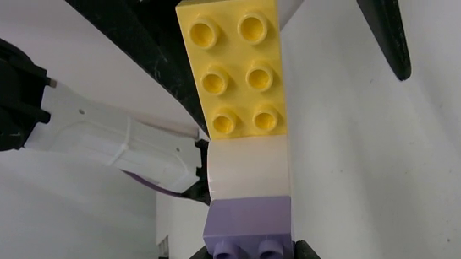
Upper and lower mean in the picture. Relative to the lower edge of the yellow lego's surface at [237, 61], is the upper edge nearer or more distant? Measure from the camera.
nearer

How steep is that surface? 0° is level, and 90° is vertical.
70 deg

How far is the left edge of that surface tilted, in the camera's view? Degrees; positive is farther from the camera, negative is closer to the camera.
6

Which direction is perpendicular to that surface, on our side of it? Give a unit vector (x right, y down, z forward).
x=-0.12, y=0.47, z=-0.87

